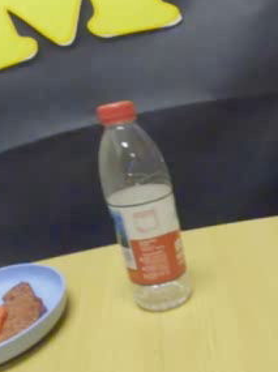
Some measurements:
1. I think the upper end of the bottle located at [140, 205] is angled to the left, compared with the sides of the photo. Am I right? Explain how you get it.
Ends: upper [111, 103]; lower [166, 309]
Result: Yep
